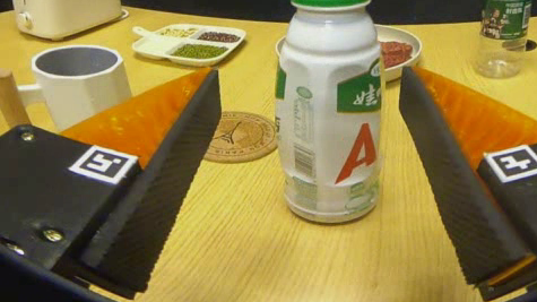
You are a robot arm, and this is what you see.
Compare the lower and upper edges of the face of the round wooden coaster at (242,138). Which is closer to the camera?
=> lower
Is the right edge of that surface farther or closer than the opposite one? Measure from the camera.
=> closer
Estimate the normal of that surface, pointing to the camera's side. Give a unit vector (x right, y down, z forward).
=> (-0.11, -0.72, -0.68)
